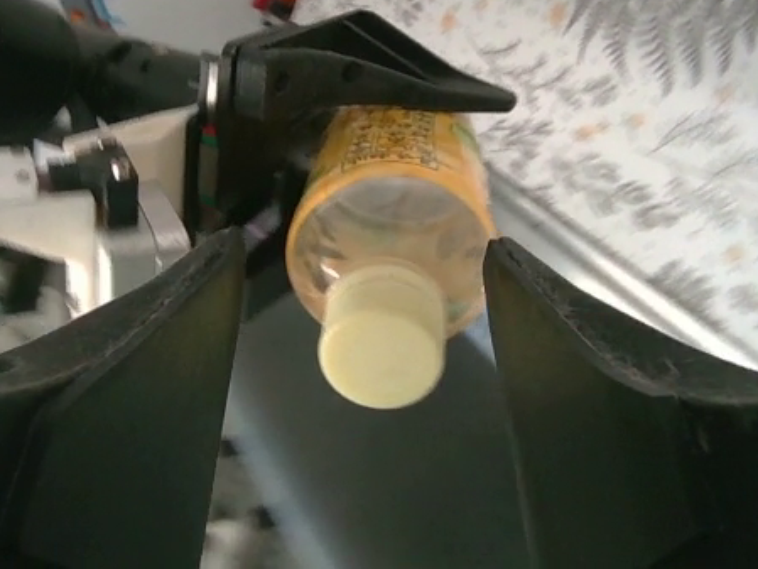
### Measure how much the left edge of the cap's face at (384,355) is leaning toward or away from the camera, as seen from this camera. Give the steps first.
Normal (right, down, forward): x=-0.06, y=0.42, z=-0.90
Result: Away from the camera by 4 deg.

